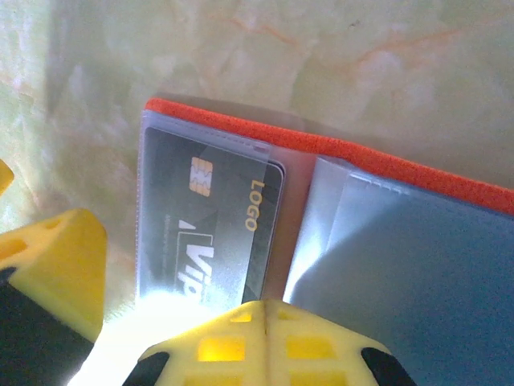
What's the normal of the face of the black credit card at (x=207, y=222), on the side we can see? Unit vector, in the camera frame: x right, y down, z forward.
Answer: [-0.53, 0.24, -0.82]
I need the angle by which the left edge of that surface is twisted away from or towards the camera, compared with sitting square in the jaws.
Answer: Away by 31°.
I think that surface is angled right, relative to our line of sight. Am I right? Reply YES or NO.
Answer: NO
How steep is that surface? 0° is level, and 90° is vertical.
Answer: 1°.
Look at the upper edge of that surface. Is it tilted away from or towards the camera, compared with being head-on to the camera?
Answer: Towards.
